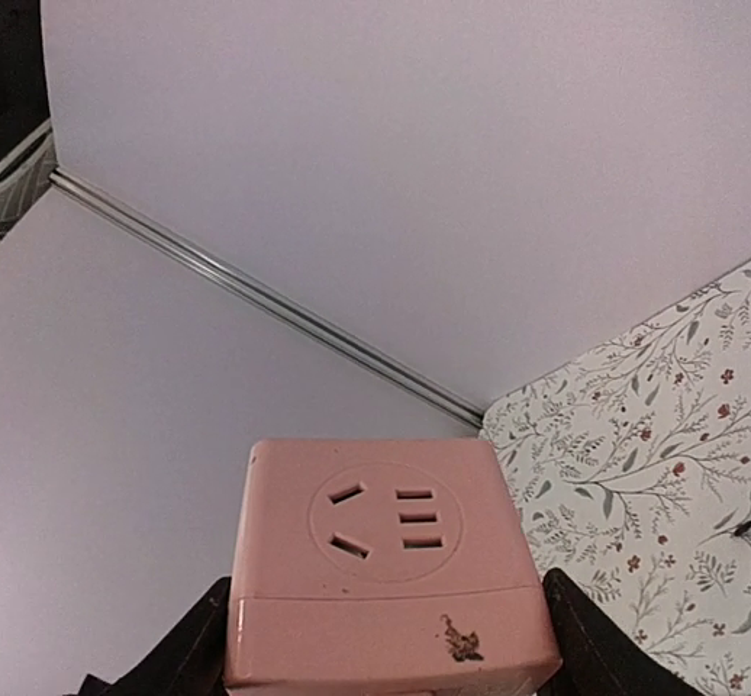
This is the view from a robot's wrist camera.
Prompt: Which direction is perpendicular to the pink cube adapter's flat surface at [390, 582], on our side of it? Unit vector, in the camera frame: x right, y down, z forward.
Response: [0.06, -0.81, -0.59]

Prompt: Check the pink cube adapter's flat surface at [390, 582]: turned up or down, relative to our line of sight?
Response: up

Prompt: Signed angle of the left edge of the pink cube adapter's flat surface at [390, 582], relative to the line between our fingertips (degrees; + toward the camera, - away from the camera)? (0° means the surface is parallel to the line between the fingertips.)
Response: 5

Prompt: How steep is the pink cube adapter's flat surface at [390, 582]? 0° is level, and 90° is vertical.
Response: 63 degrees

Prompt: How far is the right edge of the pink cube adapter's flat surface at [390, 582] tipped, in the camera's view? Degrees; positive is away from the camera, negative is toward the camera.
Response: 5

